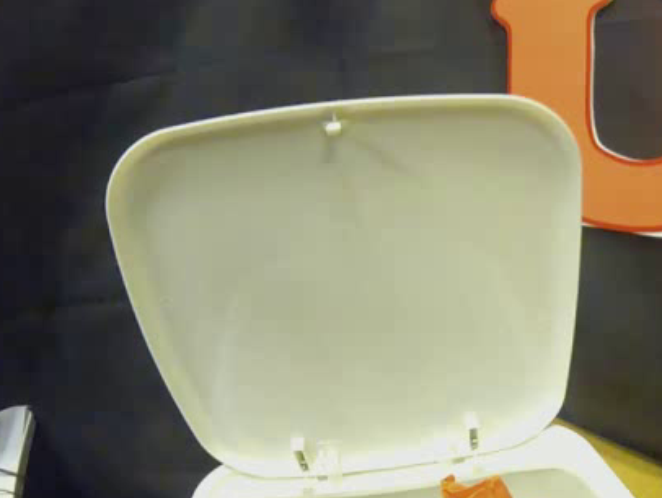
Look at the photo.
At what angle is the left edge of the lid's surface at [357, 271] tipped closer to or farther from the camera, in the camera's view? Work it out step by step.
Normal (right, down, forward): [0.02, 0.34, -0.94]
Result: 5 degrees closer.

